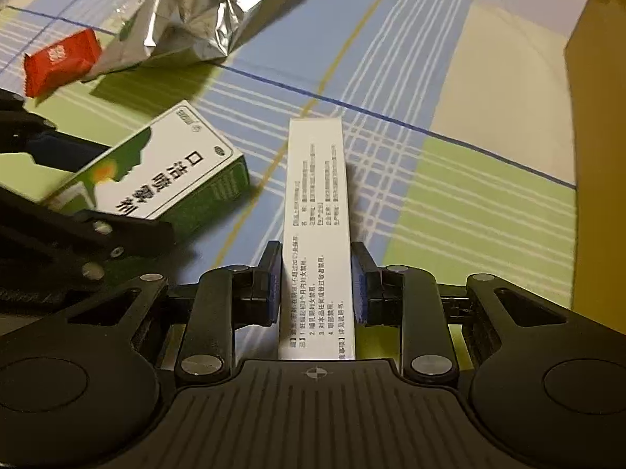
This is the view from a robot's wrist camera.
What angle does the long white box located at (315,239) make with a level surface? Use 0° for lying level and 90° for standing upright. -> 4°
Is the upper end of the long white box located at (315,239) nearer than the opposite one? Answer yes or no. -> no
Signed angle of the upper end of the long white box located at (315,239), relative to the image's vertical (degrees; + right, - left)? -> 0
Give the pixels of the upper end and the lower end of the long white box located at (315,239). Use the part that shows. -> (314,118) and (315,359)
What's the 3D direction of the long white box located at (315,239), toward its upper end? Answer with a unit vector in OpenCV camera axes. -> x=0.00, y=-0.90, z=0.43
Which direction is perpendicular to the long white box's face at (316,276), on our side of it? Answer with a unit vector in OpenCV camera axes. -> x=-0.03, y=-0.45, z=-0.89
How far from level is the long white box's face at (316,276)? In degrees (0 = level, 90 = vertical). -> 5°
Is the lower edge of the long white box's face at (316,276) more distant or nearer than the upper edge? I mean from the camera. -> nearer
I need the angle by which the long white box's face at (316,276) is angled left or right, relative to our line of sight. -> left by 1°
